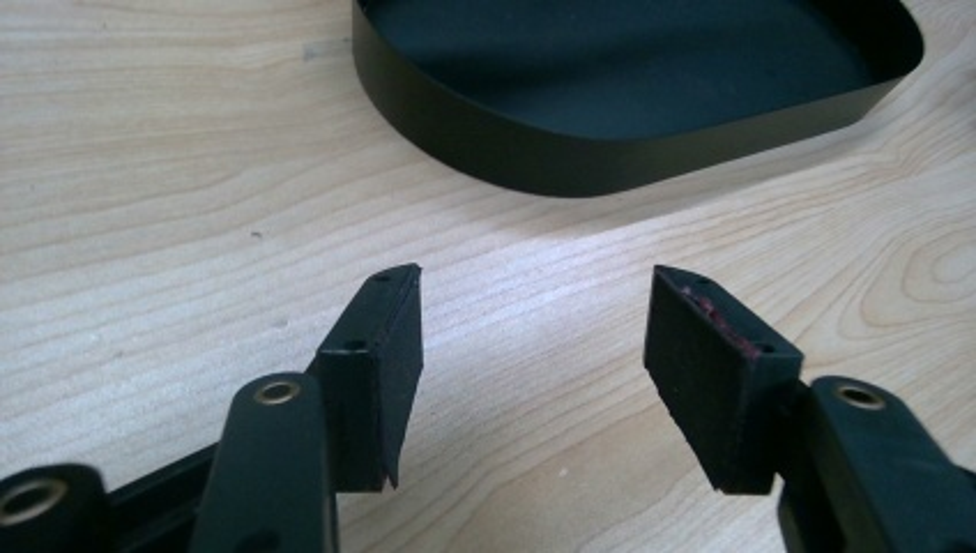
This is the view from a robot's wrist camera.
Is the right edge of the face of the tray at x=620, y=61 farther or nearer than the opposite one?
farther
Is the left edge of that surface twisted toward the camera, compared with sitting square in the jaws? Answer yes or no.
yes
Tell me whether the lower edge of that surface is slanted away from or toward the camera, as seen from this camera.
toward
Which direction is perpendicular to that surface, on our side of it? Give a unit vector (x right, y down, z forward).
(0.22, -0.50, -0.84)
